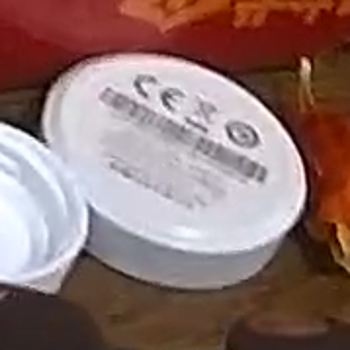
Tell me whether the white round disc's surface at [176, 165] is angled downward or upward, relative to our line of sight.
Upward.
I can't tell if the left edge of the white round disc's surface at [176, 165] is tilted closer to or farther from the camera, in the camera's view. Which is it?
Closer to the camera.
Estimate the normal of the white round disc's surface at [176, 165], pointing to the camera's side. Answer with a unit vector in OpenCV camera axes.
x=0.34, y=-0.66, z=-0.67
